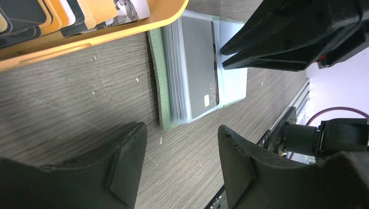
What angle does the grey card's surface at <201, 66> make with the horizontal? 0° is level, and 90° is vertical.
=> 3 degrees.
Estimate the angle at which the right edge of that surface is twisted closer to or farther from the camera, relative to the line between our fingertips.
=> Farther by 50 degrees.
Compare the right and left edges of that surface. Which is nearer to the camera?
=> Left.
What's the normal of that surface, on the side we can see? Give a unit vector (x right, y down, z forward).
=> [0.77, 0.05, -0.64]
